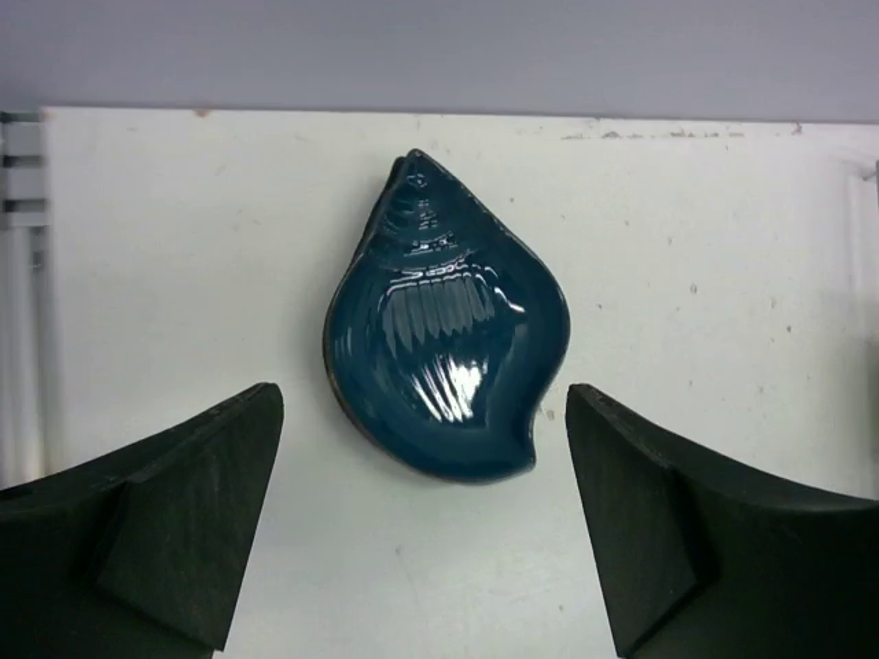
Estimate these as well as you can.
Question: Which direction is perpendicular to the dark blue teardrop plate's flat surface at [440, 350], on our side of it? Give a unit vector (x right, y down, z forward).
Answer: [0.28, -0.20, -0.94]

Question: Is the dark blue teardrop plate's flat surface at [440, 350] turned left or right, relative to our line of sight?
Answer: right

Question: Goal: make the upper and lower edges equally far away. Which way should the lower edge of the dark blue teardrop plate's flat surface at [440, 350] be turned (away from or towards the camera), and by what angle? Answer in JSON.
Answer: {"turn": "away", "degrees": 10}

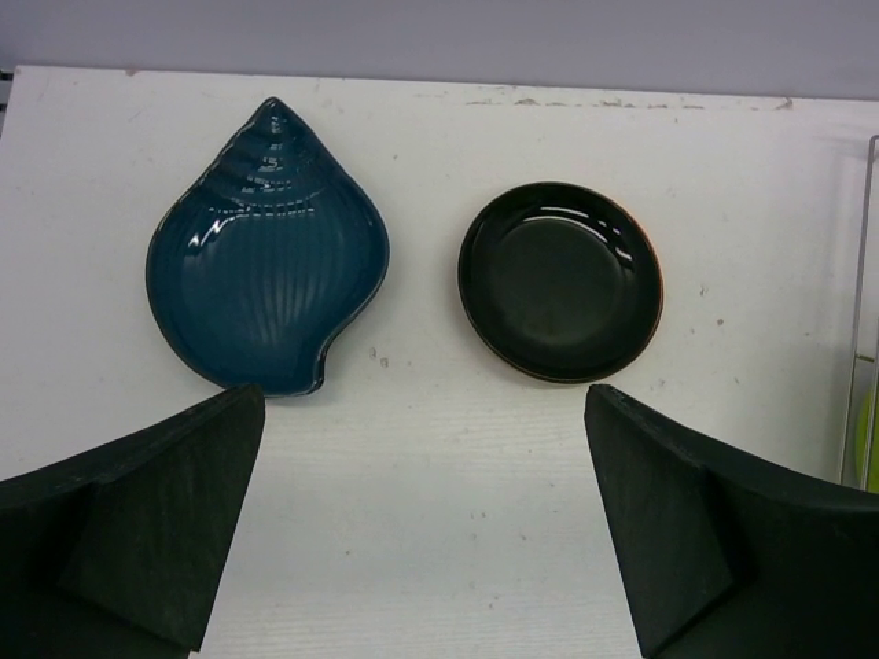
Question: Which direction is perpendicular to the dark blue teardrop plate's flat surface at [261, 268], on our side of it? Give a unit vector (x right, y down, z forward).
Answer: [0.08, -0.21, -0.97]

